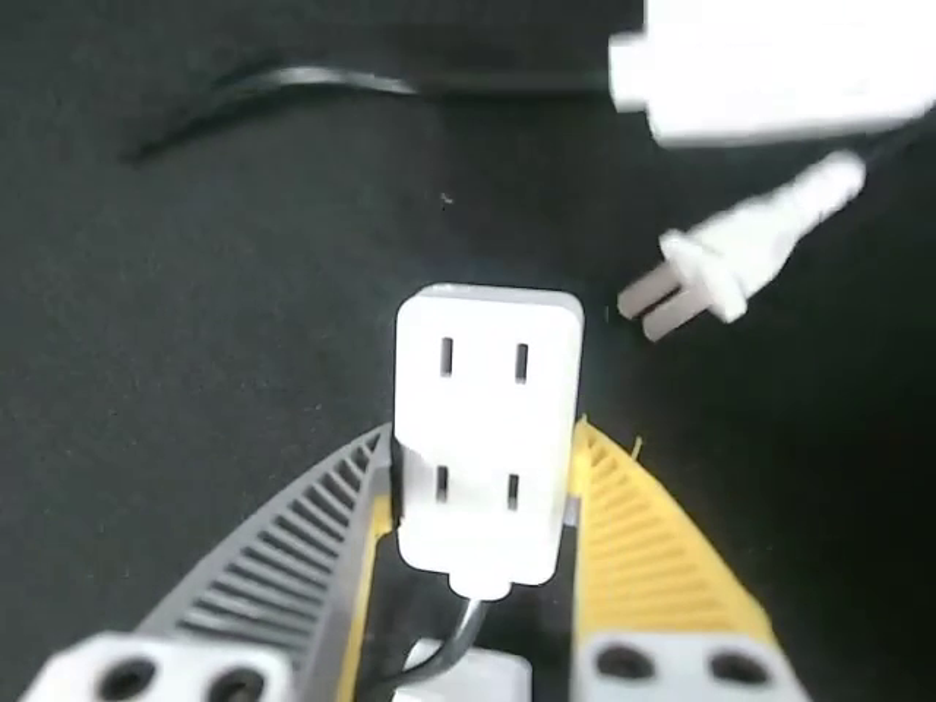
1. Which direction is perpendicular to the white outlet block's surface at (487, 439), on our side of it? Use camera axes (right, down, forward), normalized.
(-0.13, 0.20, -0.97)
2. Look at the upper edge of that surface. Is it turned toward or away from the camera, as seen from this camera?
Toward the camera
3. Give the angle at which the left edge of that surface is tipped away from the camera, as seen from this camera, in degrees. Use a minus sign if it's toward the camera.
6
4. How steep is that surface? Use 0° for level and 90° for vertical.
3°
